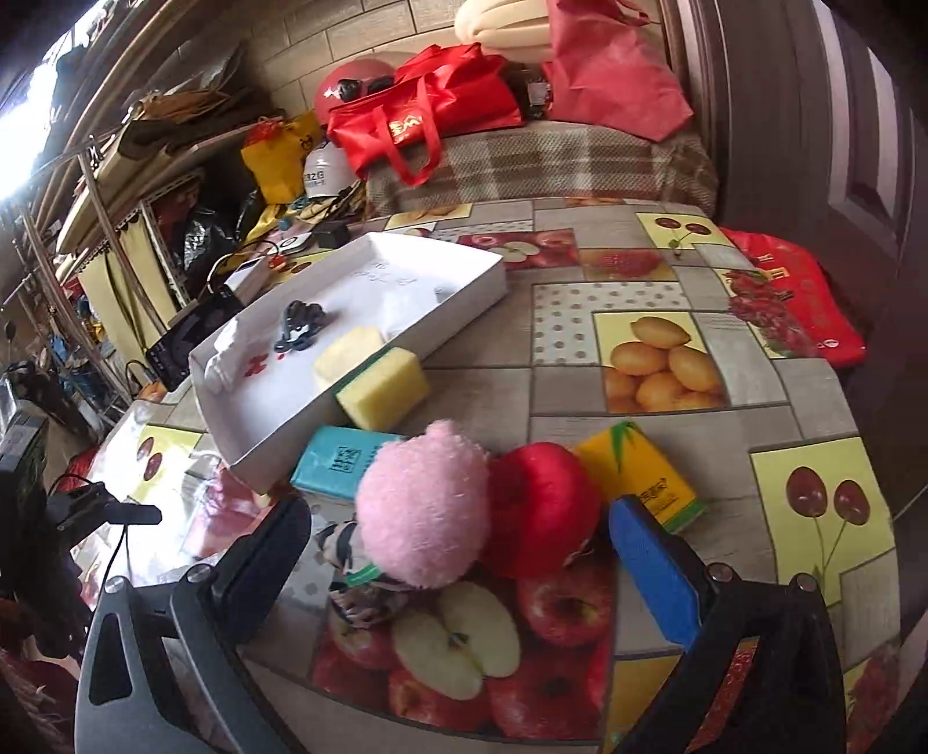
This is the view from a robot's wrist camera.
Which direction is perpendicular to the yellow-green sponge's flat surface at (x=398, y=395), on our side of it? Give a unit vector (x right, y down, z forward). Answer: x=0.69, y=0.27, z=-0.67
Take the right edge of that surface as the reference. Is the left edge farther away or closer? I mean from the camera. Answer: Closer.
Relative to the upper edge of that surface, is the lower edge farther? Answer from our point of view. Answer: Yes.
